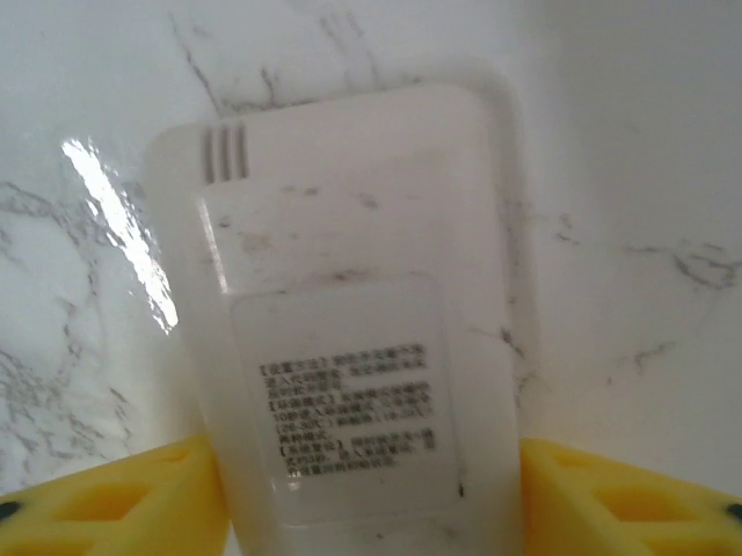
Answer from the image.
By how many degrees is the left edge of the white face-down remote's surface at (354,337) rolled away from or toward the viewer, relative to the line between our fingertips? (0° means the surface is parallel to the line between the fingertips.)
toward the viewer by 2°
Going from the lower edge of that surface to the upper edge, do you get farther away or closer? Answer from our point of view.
closer
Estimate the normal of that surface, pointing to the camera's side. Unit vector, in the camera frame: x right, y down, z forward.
(0.03, 0.23, -0.97)
